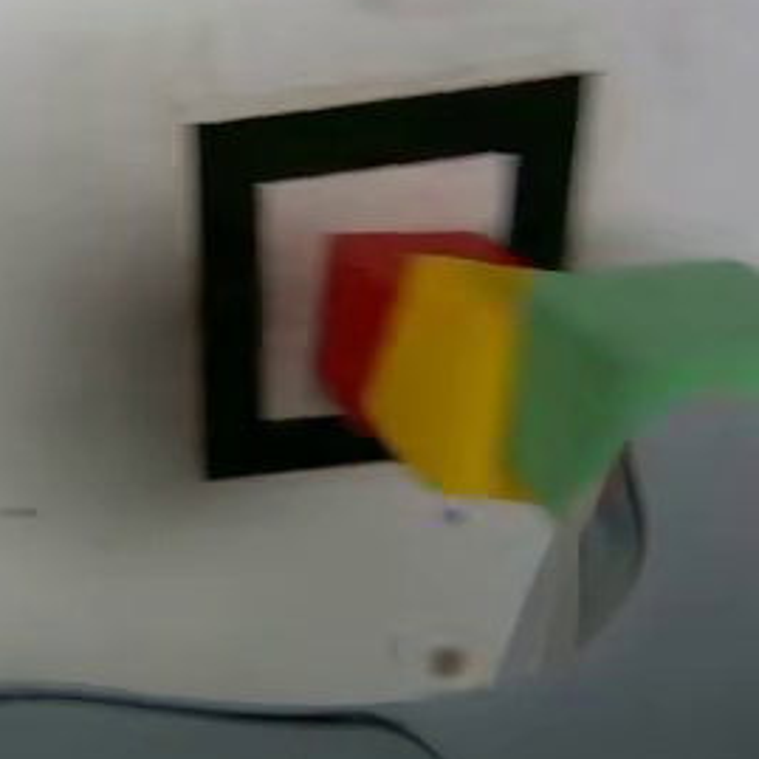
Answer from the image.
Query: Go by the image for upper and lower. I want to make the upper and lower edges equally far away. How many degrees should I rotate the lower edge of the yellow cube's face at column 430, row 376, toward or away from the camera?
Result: Turn it 1 deg away from the camera.
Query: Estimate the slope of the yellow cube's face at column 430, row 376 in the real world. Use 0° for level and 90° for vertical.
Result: 87 deg.
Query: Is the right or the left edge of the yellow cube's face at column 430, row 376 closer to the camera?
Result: Right.
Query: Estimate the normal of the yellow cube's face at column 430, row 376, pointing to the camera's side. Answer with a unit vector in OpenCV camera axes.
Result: (-0.91, 0.00, -0.42)
